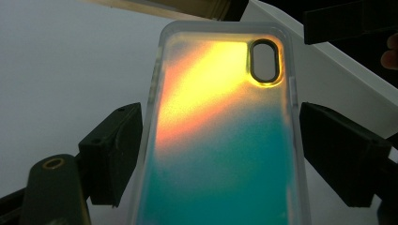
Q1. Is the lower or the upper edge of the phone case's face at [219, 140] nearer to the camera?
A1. The lower edge.

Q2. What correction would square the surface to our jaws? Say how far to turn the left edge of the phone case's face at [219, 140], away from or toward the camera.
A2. Turn it 5° toward the camera.

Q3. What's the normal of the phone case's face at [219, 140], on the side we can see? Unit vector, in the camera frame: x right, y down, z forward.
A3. (-0.09, -0.32, -0.94)

